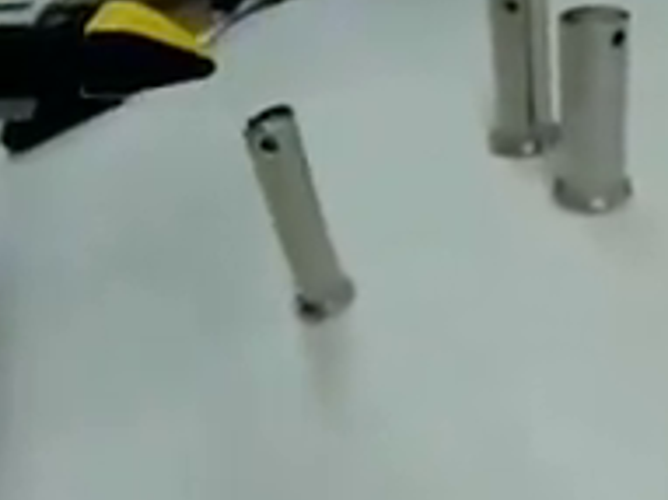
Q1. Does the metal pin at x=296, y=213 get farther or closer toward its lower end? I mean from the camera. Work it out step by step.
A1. Ends: lower x=334, y=315; upper x=263, y=111
Axis, upper to lower (right, down, forward): x=0.29, y=0.78, z=0.56
Result: farther

